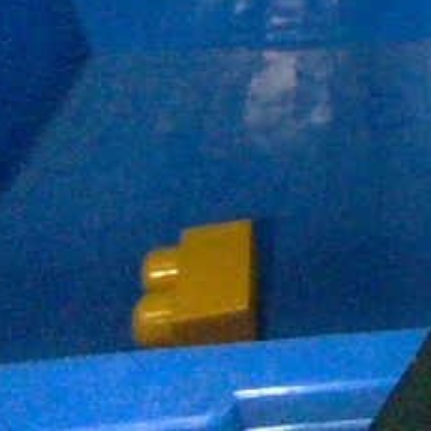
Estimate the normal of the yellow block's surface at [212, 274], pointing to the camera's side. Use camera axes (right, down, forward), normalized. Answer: x=-0.21, y=-0.70, z=-0.68
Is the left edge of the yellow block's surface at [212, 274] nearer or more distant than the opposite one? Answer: More distant.
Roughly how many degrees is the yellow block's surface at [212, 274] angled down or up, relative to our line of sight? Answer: Up by 42°.
